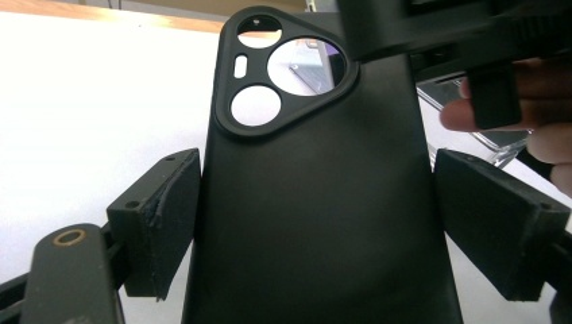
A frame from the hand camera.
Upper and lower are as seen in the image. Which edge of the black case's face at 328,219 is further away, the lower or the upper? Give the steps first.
Normal (right, down, forward): x=0.05, y=-0.33, z=-0.94
Result: the upper edge
